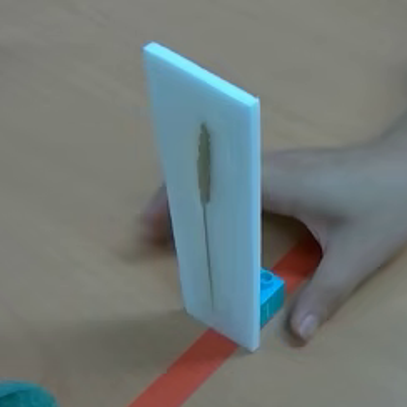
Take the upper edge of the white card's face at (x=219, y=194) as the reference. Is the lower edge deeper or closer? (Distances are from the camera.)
Deeper
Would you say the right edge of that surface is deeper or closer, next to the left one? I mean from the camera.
Closer
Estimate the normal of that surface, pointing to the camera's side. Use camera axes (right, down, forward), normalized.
(-0.63, 0.53, -0.56)
